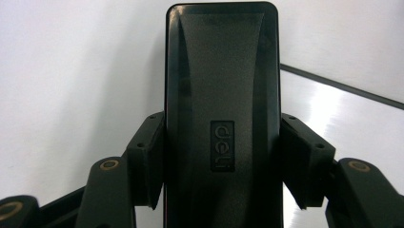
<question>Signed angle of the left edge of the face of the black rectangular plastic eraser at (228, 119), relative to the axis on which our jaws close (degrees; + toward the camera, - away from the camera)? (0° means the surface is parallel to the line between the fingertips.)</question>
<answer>-1</answer>
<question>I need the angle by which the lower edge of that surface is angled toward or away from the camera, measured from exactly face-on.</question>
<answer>Toward by 2°.</answer>
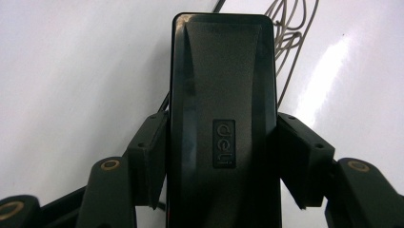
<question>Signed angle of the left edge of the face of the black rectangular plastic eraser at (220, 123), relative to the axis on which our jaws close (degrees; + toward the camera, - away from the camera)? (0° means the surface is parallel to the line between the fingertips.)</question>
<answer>1</answer>
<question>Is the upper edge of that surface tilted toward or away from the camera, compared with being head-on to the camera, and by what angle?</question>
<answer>Away by 7°.</answer>
